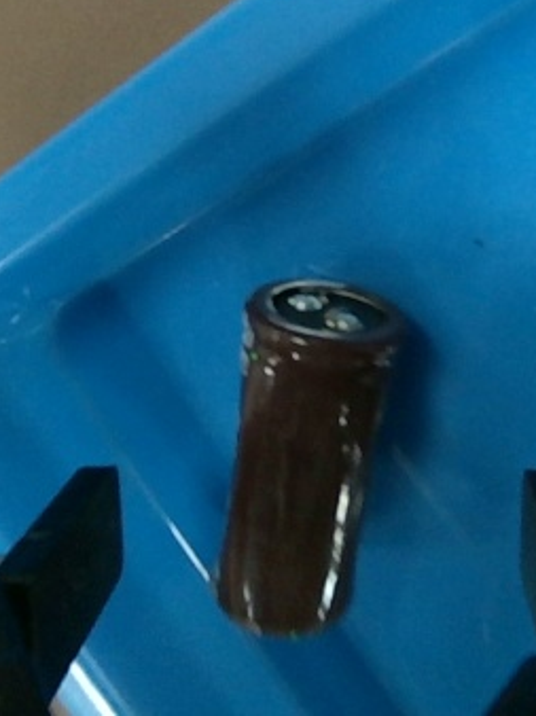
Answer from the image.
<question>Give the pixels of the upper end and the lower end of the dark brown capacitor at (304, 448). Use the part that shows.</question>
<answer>(329, 281) and (276, 634)</answer>
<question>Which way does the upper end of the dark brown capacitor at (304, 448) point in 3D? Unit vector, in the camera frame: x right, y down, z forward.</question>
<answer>[0.12, -0.91, -0.39]</answer>
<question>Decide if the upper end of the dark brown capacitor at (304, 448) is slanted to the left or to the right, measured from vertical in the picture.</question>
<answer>right</answer>
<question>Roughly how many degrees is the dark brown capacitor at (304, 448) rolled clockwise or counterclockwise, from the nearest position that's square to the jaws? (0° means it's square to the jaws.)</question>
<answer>CW by 10°</answer>
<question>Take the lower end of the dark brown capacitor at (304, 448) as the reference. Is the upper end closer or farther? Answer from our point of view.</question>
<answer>closer</answer>
